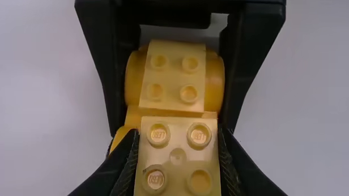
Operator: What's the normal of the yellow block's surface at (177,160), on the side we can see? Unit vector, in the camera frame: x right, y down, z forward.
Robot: [-0.01, -0.32, -0.95]
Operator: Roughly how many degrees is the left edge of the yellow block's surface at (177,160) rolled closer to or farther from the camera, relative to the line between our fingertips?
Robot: farther by 1°
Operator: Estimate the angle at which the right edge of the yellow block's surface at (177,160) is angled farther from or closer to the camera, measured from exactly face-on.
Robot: 0°
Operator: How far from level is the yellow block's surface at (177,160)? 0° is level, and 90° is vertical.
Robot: 3°
